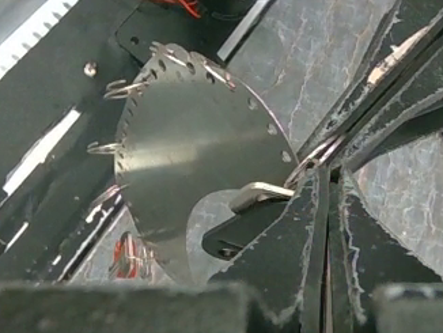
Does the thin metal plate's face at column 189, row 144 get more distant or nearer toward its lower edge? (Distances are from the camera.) more distant
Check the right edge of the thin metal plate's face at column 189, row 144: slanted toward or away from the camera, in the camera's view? toward
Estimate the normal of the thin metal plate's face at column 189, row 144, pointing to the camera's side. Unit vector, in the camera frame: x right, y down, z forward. x=-0.62, y=0.24, z=-0.75
